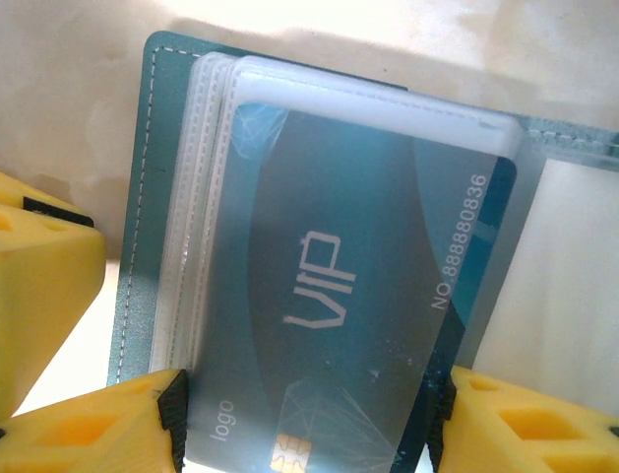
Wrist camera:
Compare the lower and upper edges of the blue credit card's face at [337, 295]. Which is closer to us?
Upper.

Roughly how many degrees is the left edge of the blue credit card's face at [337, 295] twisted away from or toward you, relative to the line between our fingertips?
6° away.

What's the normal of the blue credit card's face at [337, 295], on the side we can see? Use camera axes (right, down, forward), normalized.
x=-0.09, y=0.22, z=-0.97

